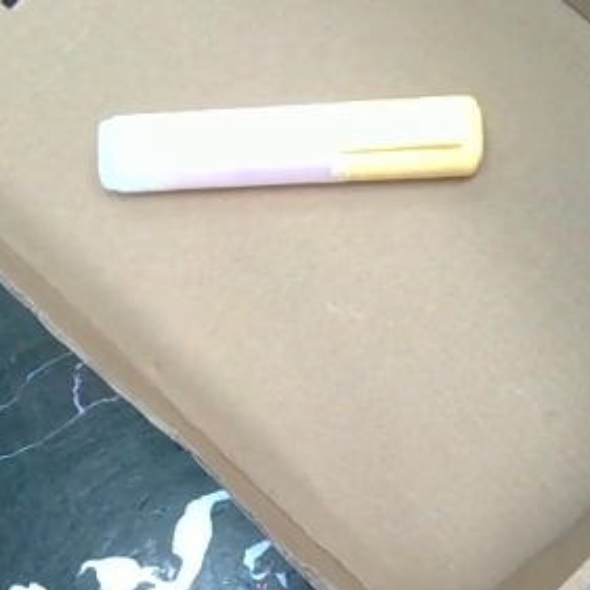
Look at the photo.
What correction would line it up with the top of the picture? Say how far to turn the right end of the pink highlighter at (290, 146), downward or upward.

turn it 4° downward

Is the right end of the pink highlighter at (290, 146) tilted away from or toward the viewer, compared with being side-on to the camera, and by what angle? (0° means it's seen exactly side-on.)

8° toward the viewer

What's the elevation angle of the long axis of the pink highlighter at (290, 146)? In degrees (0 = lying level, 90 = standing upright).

1°

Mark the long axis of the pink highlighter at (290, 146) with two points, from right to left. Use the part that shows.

(481, 133) and (97, 161)

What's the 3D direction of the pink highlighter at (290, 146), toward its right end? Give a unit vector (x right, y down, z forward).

(0.99, -0.06, -0.14)

